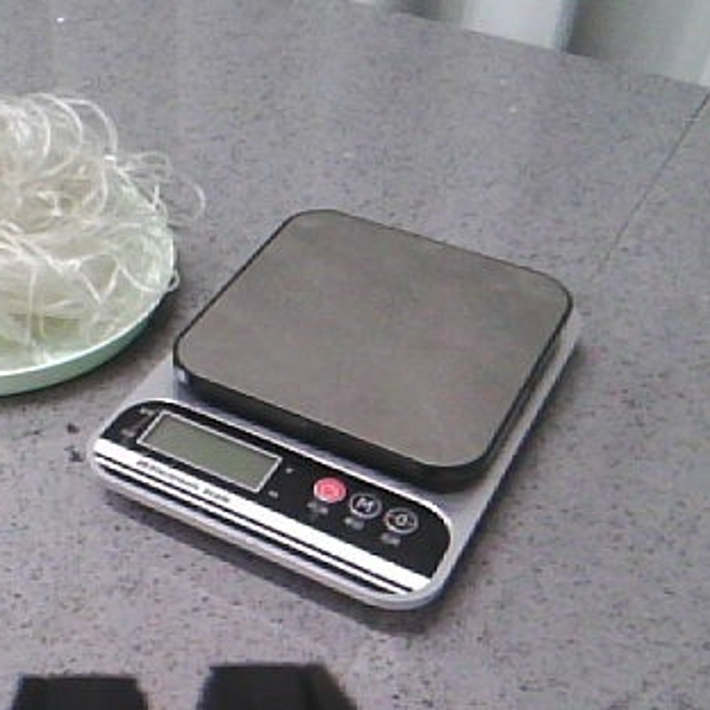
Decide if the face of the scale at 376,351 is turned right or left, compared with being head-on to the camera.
right
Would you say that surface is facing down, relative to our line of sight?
no
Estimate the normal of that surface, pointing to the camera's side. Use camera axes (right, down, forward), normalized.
x=0.12, y=-0.77, z=-0.63
